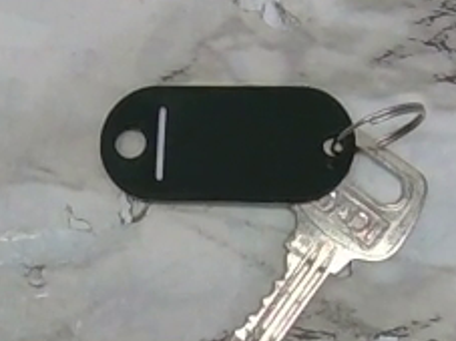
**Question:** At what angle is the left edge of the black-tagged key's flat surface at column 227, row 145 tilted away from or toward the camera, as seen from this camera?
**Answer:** 2 degrees away

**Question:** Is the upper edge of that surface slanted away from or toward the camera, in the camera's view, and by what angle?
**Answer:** 16 degrees away

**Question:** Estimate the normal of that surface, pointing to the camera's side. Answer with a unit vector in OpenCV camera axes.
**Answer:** (-0.03, -0.24, -0.97)

